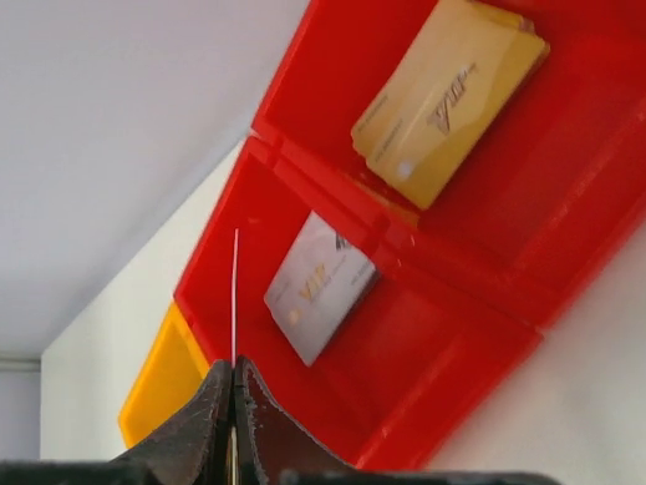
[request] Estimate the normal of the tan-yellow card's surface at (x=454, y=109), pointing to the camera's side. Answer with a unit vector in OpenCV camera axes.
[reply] (-0.69, -0.18, -0.70)
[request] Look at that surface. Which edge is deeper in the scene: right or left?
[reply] The left edge.
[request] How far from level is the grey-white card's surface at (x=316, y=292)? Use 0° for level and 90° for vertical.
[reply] 1 degree.
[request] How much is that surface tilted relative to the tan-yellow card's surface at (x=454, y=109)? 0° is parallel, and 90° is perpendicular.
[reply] 1 degree.
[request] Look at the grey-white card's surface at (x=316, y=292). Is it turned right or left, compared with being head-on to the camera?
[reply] Left.
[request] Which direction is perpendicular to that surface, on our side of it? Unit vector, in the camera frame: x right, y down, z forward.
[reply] (-0.70, -0.19, -0.69)
